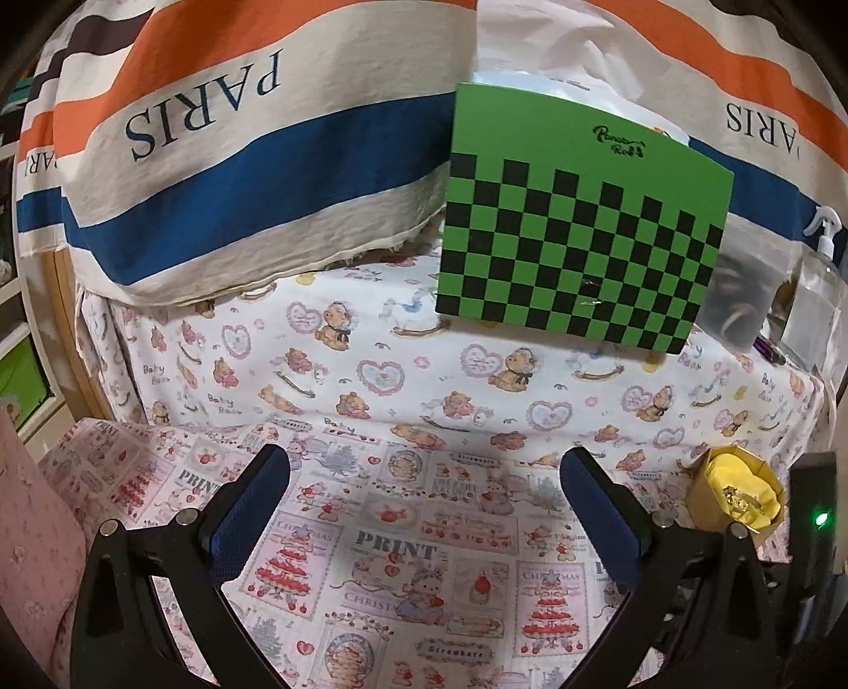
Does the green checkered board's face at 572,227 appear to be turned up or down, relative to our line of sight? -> down
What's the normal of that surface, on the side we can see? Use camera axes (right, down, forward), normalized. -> x=-0.15, y=0.51, z=-0.84
